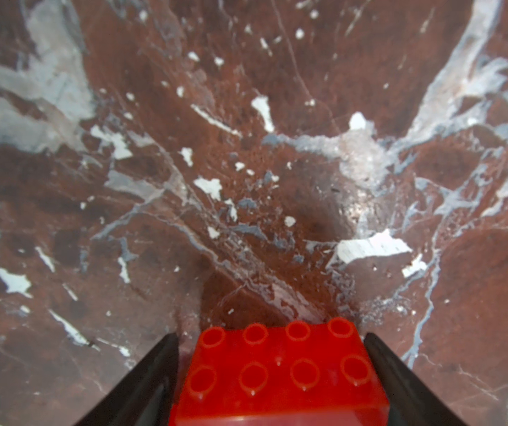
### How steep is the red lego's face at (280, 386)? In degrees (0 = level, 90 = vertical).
82 deg.

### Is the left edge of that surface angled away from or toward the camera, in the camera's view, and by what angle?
2 deg away from the camera.

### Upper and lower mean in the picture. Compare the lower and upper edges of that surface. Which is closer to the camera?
The lower edge.

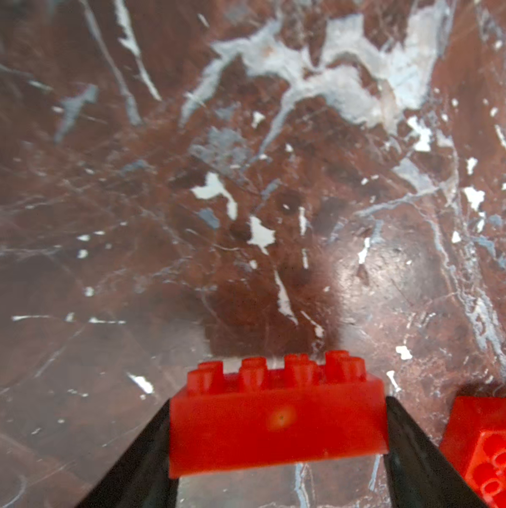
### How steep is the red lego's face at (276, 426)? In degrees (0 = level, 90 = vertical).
28 deg.

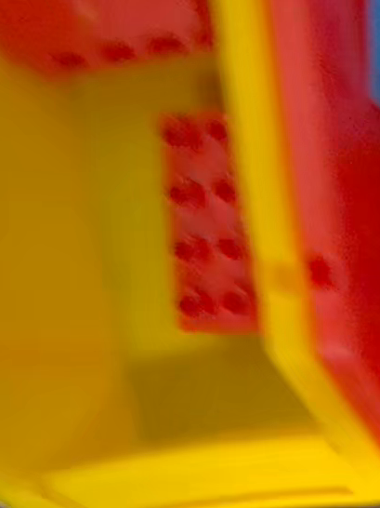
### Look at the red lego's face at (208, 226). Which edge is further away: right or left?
The left edge.

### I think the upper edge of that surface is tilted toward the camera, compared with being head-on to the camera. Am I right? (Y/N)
N

